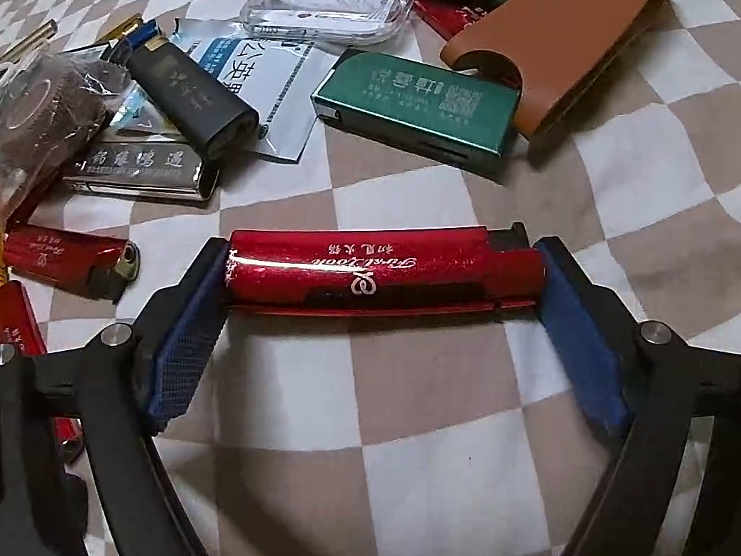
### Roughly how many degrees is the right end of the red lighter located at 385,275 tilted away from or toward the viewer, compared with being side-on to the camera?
4° toward the viewer

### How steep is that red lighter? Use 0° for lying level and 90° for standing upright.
6°

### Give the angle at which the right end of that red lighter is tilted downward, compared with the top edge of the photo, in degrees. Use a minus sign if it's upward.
-1

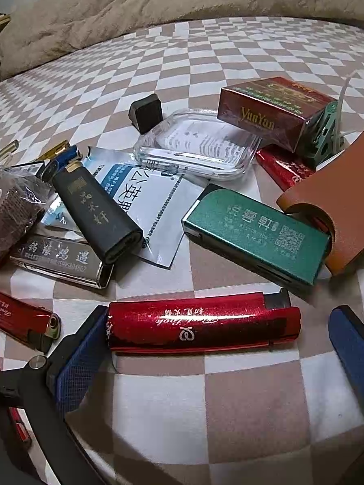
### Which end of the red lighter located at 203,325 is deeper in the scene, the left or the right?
The left end

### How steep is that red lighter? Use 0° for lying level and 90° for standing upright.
1°

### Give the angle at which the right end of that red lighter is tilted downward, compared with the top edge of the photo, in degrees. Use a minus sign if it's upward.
-6

